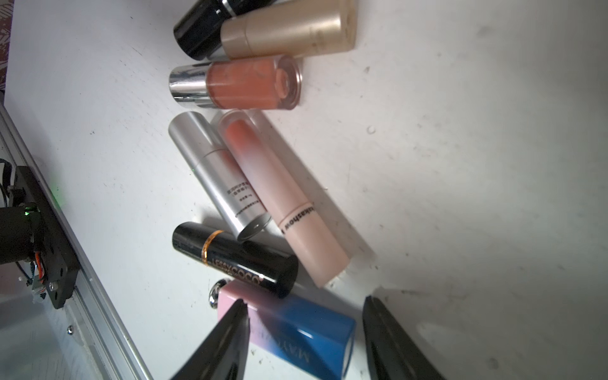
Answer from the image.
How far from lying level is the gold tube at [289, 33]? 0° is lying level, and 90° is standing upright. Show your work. Ends: left [220, 36]; right [356, 29]
Axis, right to left (right, down, forward): (-0.87, -0.25, 0.43)
Up: (-0.44, 0.06, -0.89)
Result: 1°.
